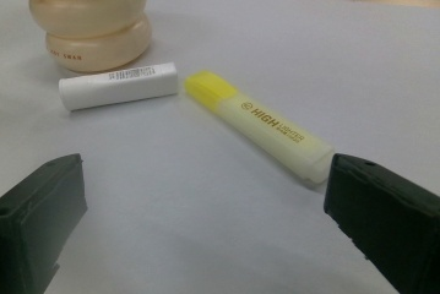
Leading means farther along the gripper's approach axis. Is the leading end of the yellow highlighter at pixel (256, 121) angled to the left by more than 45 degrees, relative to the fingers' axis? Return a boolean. False
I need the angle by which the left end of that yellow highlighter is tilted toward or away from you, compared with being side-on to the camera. Away from me by 32 degrees.
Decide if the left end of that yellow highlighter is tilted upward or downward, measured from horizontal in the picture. Upward.
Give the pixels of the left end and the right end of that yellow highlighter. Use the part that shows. (189, 75) and (331, 173)
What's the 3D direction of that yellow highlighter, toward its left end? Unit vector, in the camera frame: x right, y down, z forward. [-0.64, -0.56, 0.52]
